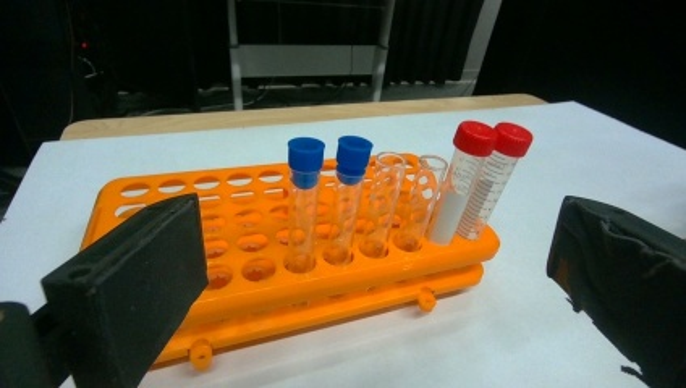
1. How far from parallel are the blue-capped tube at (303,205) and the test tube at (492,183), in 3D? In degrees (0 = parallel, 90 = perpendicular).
2°.
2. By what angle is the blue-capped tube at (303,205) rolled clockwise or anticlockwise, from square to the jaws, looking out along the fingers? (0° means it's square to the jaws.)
Clockwise by 7°.
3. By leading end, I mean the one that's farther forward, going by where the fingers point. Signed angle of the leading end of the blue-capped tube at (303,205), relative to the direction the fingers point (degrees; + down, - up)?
68
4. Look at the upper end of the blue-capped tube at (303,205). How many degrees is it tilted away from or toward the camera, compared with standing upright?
Toward the camera by 4°.
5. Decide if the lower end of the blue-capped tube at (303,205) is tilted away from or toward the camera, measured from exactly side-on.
Away from the camera.
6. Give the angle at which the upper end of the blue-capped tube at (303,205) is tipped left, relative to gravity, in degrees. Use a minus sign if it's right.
0
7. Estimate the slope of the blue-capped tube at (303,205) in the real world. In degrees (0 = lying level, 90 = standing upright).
86°.
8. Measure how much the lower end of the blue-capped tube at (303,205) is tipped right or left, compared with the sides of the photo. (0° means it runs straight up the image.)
Left by 3°.
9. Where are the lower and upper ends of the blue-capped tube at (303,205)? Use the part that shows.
(300,272) and (306,138)
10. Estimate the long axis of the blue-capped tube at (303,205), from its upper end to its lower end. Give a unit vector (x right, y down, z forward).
(-0.11, 0.76, 0.64)
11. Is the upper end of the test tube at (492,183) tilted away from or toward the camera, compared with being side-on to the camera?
Toward the camera.
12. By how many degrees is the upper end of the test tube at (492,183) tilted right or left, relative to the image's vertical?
Right by 26°.
